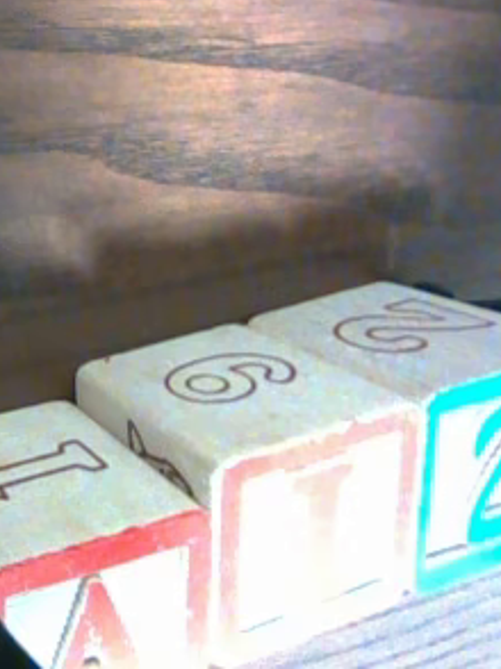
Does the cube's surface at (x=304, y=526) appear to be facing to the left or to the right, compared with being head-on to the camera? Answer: Right.
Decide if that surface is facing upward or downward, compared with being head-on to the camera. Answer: Down.
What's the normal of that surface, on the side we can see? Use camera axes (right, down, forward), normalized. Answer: (0.65, 0.28, -0.70)
